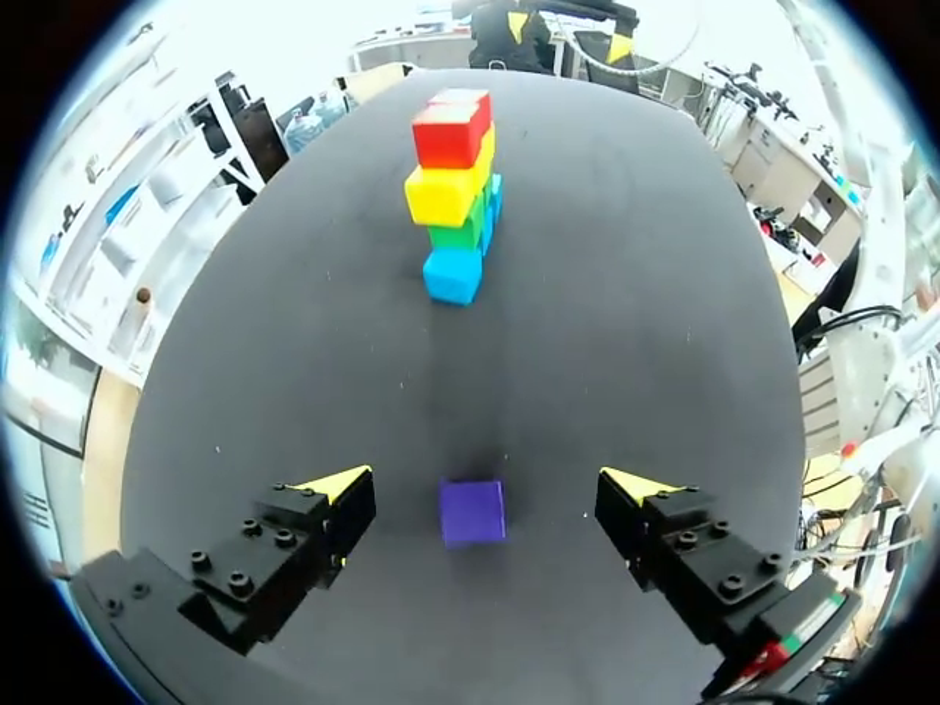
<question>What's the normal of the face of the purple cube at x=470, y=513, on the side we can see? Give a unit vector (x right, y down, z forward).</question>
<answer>[-0.06, -0.41, -0.91]</answer>
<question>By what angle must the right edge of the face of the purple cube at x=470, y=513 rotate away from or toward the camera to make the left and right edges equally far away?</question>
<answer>Turn it away from the camera by 3 deg.</answer>
